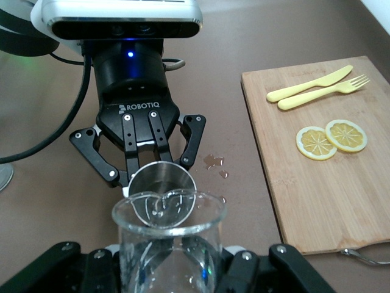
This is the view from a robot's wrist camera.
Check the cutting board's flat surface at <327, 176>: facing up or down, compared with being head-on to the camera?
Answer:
up
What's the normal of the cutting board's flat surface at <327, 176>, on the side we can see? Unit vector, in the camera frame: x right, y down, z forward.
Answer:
x=-0.13, y=-0.55, z=-0.82
